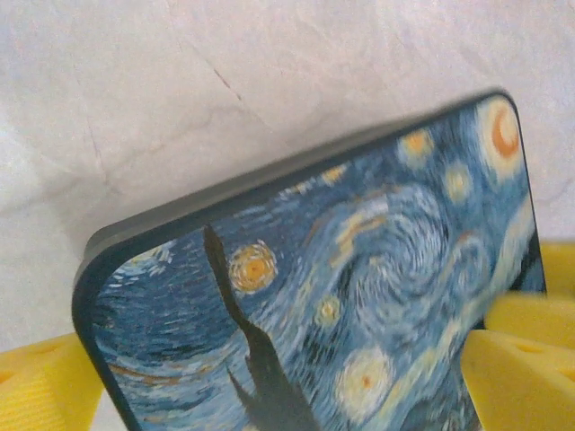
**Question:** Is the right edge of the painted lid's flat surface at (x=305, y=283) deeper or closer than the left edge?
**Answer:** deeper

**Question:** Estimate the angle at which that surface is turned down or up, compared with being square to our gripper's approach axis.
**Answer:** 23 deg up

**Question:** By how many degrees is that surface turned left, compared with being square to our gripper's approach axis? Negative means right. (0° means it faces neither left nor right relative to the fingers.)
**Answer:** -31

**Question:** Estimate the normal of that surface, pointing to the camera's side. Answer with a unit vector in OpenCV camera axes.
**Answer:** x=0.50, y=0.05, z=-0.86

